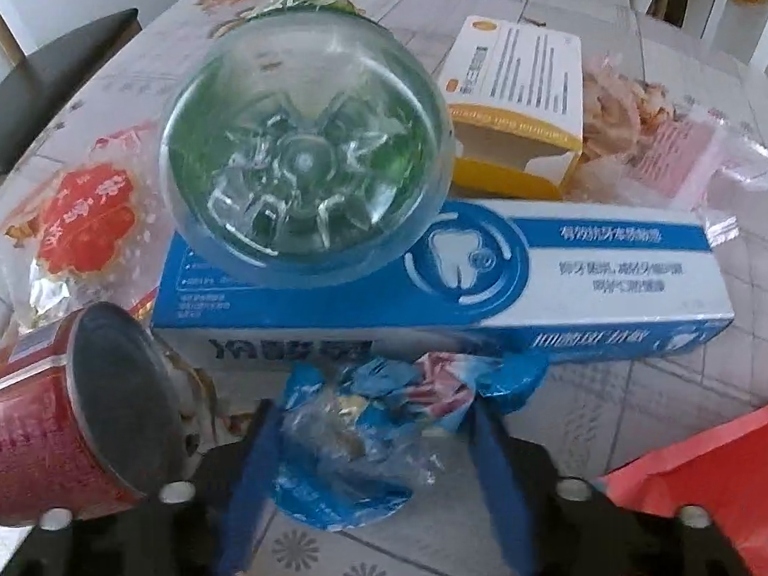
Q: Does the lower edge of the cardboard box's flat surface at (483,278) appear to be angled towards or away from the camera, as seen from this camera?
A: Towards the camera.
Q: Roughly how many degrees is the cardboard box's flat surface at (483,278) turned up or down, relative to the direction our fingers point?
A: 40° up.
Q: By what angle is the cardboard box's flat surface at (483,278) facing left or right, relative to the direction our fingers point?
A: 6° left.
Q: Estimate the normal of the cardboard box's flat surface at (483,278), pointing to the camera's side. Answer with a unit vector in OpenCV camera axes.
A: x=-0.05, y=-0.46, z=-0.89
